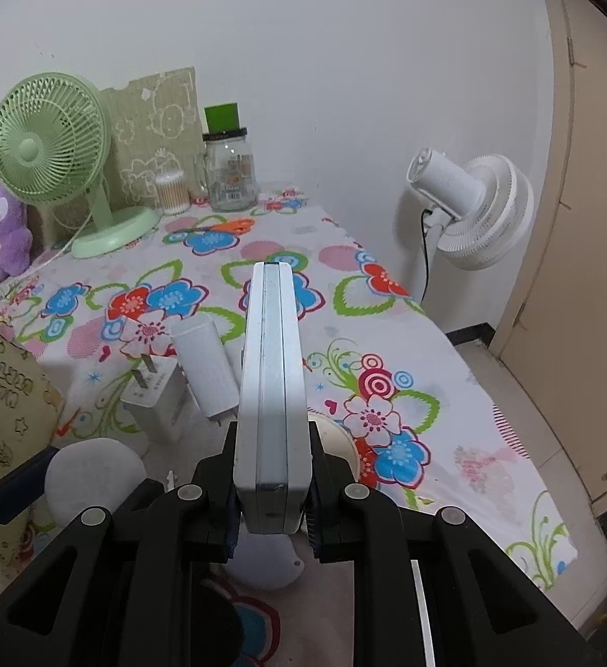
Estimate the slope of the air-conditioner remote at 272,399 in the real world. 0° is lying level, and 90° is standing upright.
2°
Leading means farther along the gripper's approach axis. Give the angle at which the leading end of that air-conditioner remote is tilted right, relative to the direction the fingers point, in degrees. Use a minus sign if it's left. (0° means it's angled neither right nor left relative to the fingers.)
0
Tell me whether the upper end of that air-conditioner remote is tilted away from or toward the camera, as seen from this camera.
Away
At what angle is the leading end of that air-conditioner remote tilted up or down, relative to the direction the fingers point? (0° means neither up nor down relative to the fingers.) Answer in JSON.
{"direction": "up", "degrees": 28}
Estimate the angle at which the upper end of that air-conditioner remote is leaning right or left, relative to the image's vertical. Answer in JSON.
{"direction": "none", "degrees": 0}
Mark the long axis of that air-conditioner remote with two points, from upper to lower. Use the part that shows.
273,262 and 271,534
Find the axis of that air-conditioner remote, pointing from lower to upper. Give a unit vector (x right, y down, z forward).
x=-0.07, y=-0.64, z=0.76
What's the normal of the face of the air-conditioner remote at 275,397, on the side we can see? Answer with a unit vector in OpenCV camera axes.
x=0.06, y=-0.78, z=-0.63
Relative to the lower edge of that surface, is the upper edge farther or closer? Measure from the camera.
Farther
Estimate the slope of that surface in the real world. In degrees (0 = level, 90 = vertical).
5°
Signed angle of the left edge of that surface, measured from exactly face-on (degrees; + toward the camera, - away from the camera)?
0
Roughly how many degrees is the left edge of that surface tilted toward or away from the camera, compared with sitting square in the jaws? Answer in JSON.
{"direction": "away", "degrees": 1}
